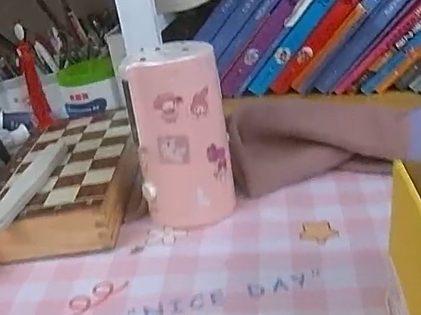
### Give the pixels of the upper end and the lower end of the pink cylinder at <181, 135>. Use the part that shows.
<168, 43> and <194, 227>

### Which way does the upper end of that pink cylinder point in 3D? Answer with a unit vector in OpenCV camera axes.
(-0.10, -0.92, -0.38)

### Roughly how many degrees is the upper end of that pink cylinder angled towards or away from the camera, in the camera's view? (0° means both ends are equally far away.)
towards the camera by 21 degrees

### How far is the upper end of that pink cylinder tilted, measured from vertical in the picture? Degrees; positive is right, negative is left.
-8

